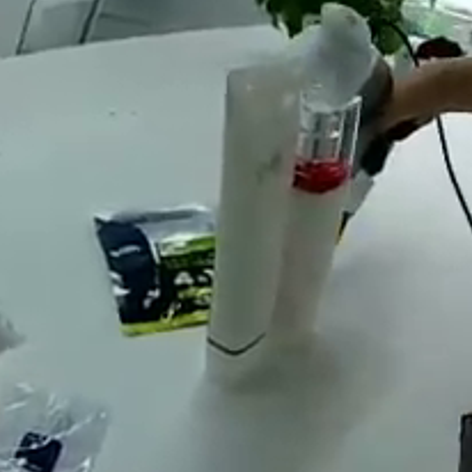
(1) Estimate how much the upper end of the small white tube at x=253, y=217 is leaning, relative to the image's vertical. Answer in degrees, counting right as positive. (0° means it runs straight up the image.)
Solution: 7
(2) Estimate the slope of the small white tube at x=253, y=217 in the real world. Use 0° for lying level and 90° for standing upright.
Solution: 87°
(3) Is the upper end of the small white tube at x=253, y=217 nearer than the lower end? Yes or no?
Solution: Yes
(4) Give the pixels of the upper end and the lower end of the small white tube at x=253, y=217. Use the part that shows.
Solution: x=270, y=56 and x=228, y=378
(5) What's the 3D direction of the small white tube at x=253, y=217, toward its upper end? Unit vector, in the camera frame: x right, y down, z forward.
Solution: x=0.10, y=-0.87, z=-0.49
